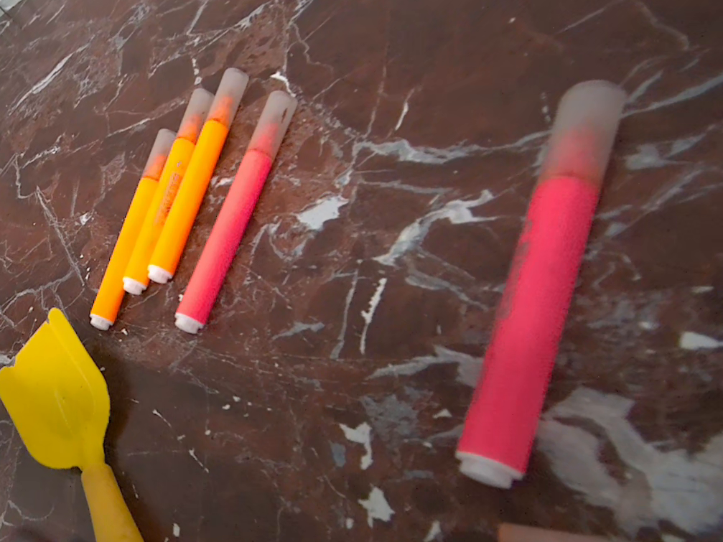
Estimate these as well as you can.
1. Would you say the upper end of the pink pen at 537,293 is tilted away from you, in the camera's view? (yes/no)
Yes.
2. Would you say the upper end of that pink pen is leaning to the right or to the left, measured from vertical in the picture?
Right.
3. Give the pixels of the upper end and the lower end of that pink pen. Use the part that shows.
594,81 and 486,484
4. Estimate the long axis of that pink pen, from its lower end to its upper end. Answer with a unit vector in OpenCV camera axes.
[0.24, -0.90, 0.36]
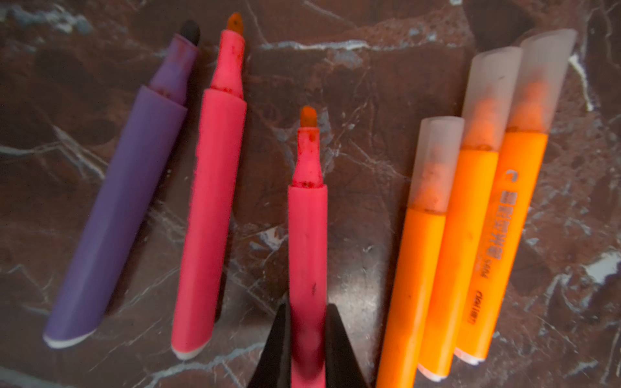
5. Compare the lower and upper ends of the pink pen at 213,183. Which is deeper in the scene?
Lower.
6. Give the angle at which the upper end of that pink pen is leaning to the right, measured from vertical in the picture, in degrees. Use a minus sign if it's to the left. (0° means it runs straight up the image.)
8
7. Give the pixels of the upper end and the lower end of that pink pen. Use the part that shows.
237,13 and 189,359
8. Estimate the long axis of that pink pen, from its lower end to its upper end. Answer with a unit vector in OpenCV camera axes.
[0.20, -0.97, -0.13]
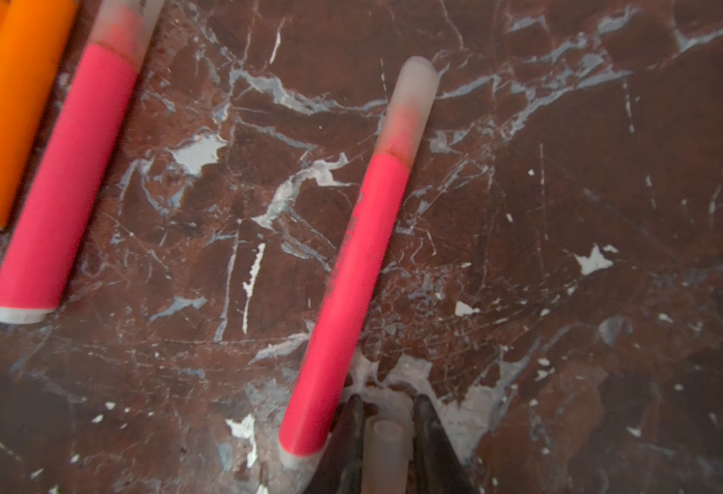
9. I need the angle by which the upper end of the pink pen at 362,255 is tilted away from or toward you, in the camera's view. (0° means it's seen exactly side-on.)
Away by 3 degrees.
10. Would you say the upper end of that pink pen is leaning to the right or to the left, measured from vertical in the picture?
Right.
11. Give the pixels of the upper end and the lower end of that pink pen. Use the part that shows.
425,58 and 294,466
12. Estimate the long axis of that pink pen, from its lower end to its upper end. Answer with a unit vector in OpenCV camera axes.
[0.32, -0.94, 0.07]
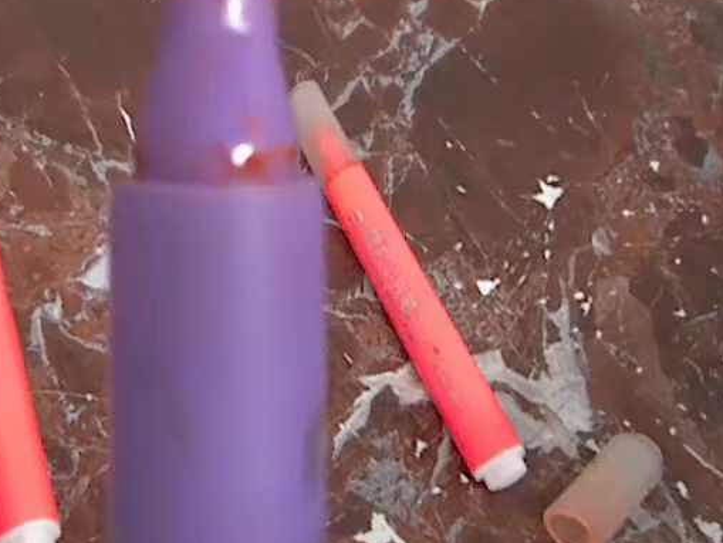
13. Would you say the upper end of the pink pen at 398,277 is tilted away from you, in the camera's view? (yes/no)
Yes.
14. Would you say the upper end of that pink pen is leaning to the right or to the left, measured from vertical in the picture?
Left.
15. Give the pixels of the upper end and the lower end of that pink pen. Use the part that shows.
294,87 and 510,485
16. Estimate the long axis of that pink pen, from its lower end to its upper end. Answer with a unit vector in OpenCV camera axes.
[-0.44, -0.80, 0.39]
